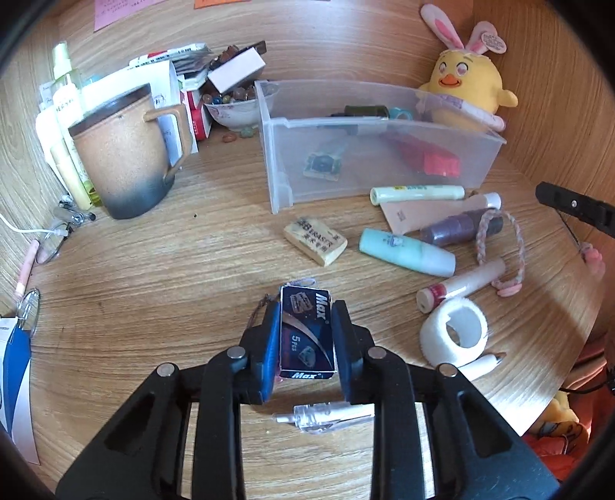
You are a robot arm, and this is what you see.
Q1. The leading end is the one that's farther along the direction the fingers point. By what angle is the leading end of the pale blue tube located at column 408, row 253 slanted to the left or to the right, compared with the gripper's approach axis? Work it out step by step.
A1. Ends: left column 360, row 238; right column 455, row 268
Axis, right to left (right, down, forward): [-0.93, -0.29, 0.22]
Fingers: [-0.01, -0.27, 0.96]
Result: 72 degrees to the left

